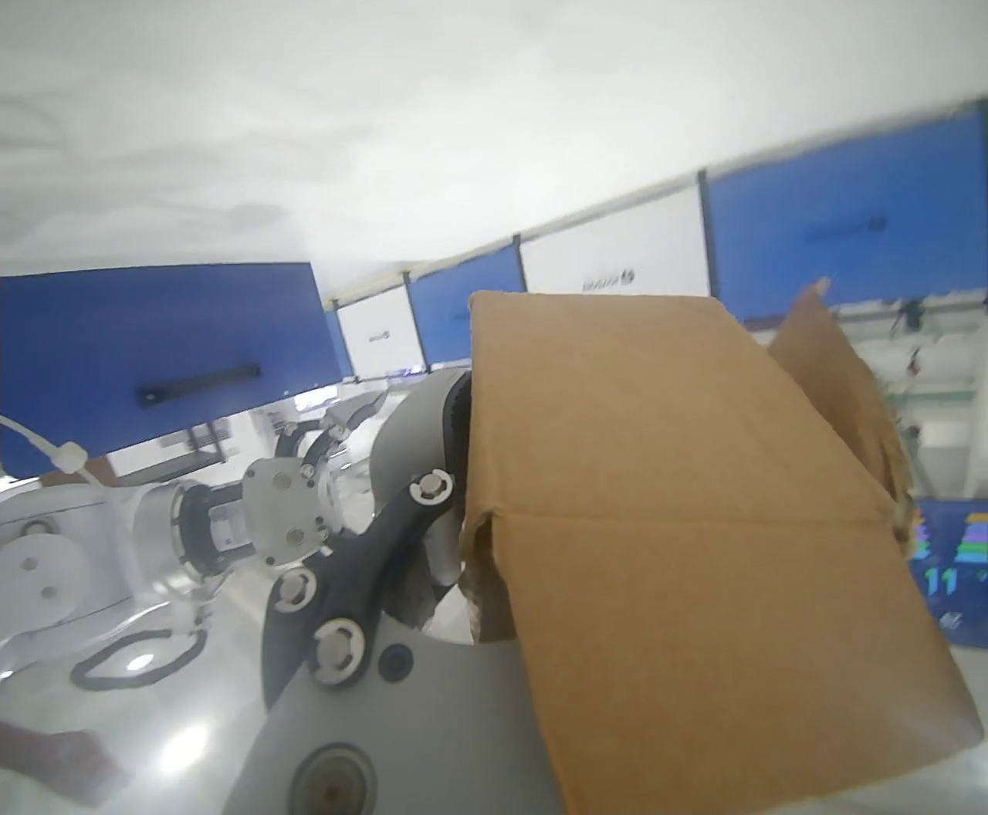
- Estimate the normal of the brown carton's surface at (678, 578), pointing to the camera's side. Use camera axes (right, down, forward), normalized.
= (0.02, -0.67, -0.74)
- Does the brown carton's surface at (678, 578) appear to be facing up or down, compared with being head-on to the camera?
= up
